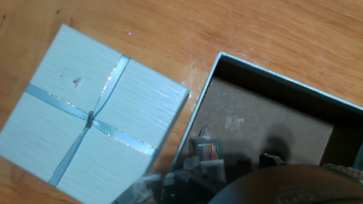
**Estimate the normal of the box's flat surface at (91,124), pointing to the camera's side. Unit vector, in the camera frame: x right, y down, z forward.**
[-0.05, -0.11, -0.99]

